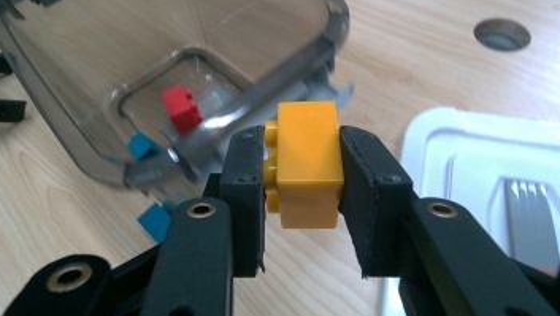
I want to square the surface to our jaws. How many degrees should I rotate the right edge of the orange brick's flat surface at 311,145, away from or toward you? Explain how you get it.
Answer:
Normal (right, down, forward): x=-0.01, y=-0.59, z=-0.81
Line between the fingertips: x=1.00, y=0.00, z=0.03
Result: Turn it away from me by 2°
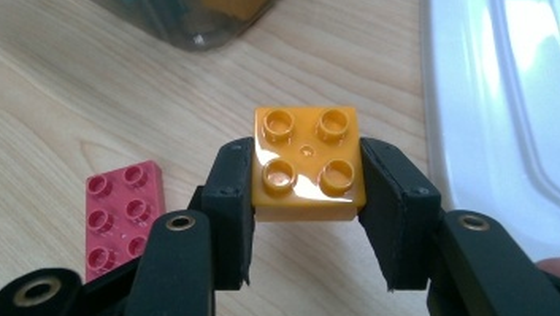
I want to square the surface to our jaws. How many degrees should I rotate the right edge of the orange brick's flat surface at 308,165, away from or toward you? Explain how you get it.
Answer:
Normal (right, down, forward): x=-0.01, y=-0.44, z=-0.90
Line between the fingertips: x=1.00, y=0.00, z=0.01
Result: Turn it away from me by 1°
